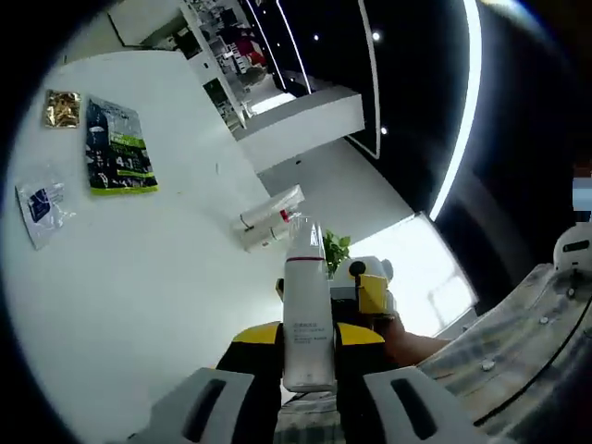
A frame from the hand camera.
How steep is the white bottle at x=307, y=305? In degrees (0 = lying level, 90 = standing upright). 18°
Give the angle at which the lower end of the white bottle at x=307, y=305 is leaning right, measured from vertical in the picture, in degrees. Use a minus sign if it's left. 0
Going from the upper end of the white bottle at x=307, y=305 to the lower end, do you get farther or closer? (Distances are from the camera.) closer
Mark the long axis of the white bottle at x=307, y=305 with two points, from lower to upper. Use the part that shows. x=307, y=391 and x=307, y=217
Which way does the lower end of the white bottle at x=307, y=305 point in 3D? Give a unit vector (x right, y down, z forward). x=-0.03, y=0.75, z=-0.66
